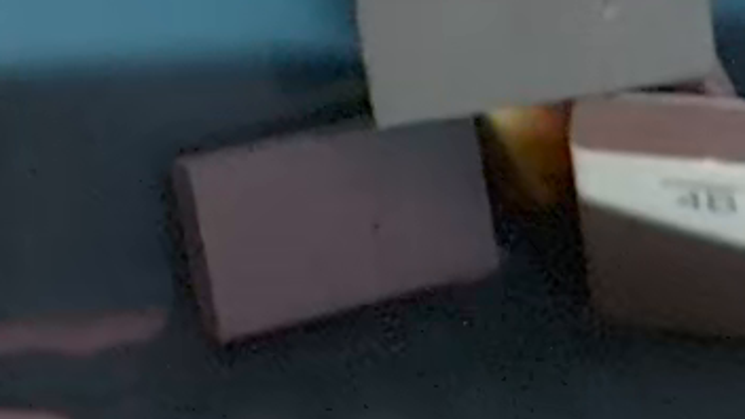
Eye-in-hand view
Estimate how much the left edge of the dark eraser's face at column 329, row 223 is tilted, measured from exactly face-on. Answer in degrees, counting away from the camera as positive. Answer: -23
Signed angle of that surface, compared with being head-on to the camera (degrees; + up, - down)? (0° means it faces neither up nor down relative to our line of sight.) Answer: -10
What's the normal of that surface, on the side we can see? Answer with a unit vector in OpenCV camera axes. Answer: x=0.42, y=0.15, z=-0.90
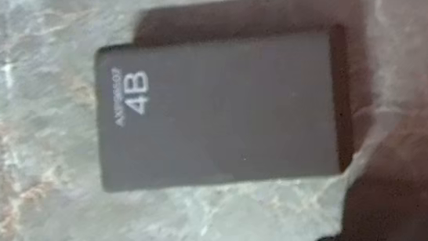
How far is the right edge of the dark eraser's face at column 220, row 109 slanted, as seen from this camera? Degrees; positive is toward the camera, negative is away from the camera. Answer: 29
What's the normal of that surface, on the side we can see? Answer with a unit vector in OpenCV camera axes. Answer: x=-0.48, y=0.23, z=-0.85
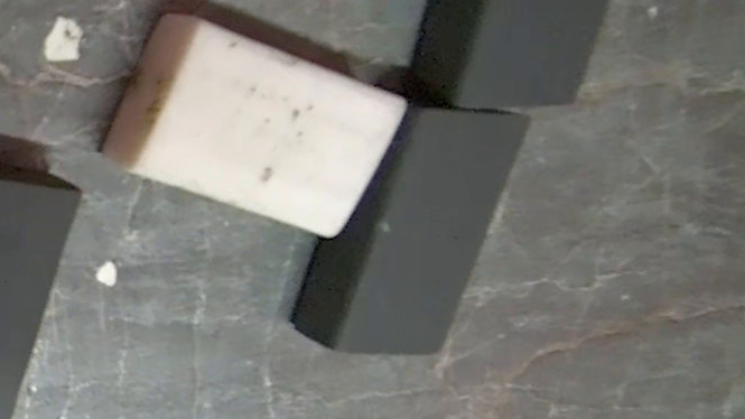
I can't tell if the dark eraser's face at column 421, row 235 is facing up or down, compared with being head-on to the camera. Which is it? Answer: Down
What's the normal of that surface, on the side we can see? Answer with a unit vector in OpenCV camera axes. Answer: x=0.73, y=0.33, z=-0.59
